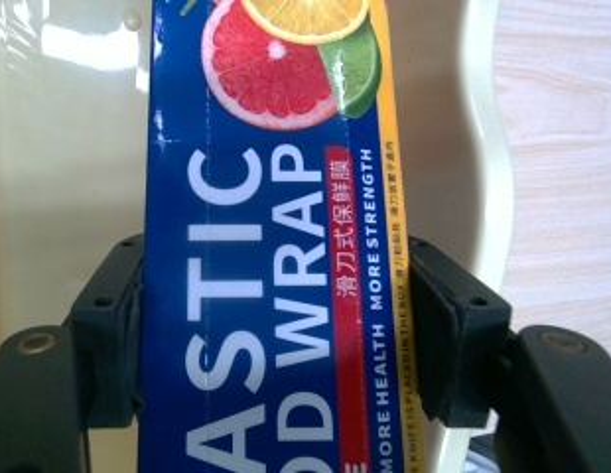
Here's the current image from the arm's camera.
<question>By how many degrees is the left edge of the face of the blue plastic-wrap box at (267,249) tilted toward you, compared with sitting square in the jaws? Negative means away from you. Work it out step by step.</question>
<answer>Normal (right, down, forward): (0.23, -0.11, -0.97)
Line between the fingertips: (0.98, 0.00, 0.18)
Result: 3</answer>
